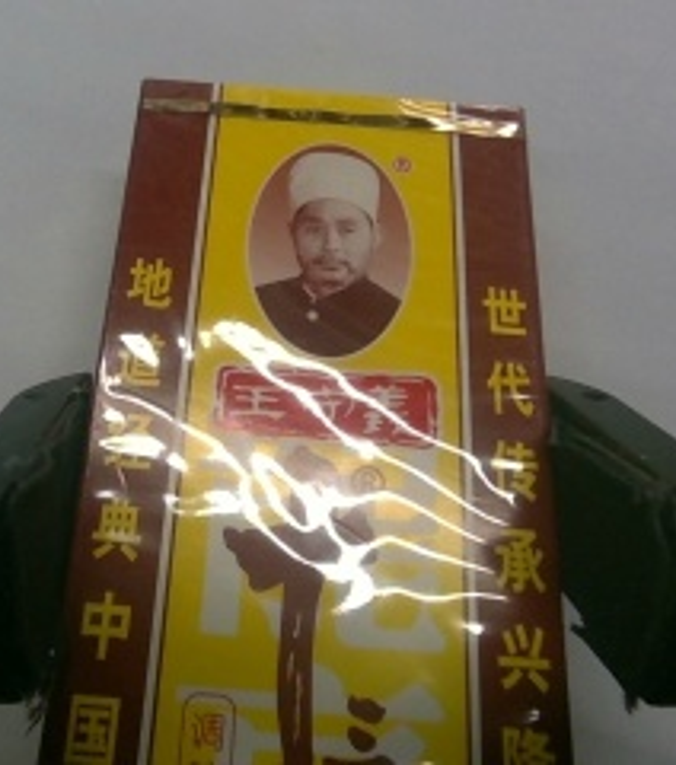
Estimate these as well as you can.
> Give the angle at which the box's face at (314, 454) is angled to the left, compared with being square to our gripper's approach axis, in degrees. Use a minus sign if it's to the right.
-2
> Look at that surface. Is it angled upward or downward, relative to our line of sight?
up
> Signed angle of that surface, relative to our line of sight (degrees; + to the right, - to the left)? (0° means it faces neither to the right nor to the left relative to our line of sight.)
8
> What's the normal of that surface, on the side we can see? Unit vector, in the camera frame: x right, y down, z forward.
[0.16, -0.33, -0.93]
